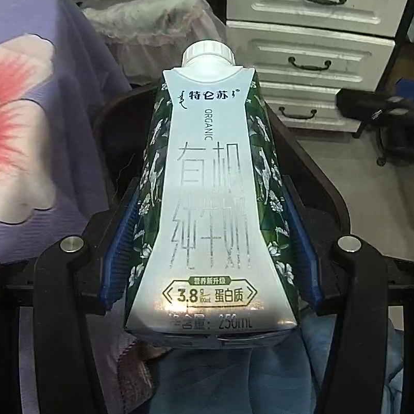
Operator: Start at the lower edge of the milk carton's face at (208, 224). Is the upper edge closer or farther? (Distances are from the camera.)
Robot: Farther.
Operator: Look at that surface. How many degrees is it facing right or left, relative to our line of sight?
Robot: Left by 3 deg.
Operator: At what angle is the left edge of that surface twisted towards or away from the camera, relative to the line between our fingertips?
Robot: Away by 3 deg.
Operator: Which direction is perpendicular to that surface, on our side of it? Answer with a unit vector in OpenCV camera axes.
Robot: (-0.05, -0.47, -0.88)
